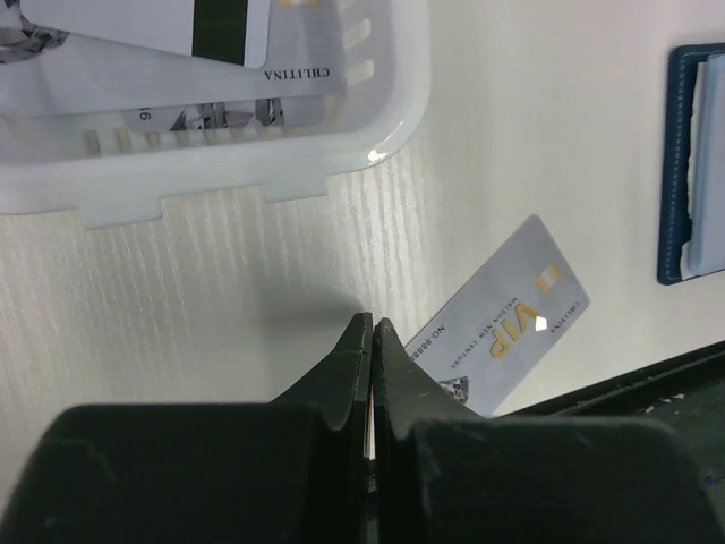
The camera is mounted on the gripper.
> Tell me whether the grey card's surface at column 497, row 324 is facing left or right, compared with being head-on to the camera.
right
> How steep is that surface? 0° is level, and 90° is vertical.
0°
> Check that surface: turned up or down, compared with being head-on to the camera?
down
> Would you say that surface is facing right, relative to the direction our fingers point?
yep
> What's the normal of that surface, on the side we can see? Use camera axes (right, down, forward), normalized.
[0.35, 0.20, -0.91]
